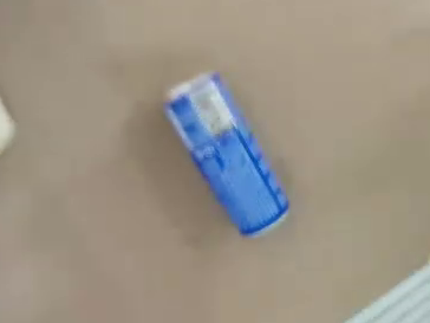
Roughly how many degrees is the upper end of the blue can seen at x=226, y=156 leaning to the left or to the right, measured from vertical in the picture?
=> To the left by 29°.
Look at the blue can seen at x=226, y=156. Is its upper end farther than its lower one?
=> No.
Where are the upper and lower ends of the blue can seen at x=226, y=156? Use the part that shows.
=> x=185, y=81 and x=268, y=229
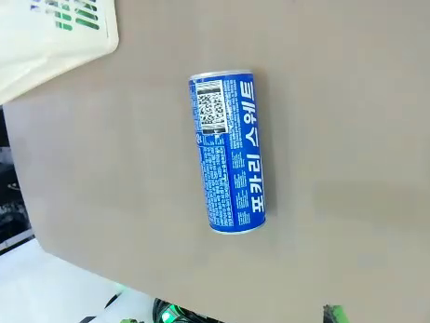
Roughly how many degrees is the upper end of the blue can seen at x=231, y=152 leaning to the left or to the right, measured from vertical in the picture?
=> To the left by 6°.
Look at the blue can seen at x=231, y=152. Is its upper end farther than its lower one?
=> No.
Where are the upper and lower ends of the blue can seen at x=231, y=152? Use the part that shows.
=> x=222, y=71 and x=240, y=233
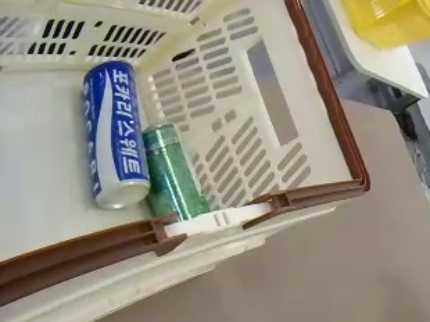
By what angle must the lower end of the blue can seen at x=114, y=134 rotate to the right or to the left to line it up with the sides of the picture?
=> Turn it to the left by 6°.
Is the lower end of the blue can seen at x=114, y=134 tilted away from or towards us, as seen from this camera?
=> Towards us.
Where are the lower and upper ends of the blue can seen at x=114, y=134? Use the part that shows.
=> x=123, y=208 and x=109, y=61
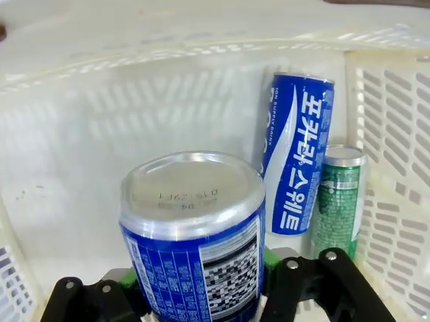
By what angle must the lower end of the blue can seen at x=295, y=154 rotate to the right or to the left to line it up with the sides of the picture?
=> Turn it to the right by 4°.
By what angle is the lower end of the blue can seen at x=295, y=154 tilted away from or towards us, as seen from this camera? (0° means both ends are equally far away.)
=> Away from us by 13°.
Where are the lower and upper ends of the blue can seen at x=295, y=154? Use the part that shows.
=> x=287, y=235 and x=298, y=73
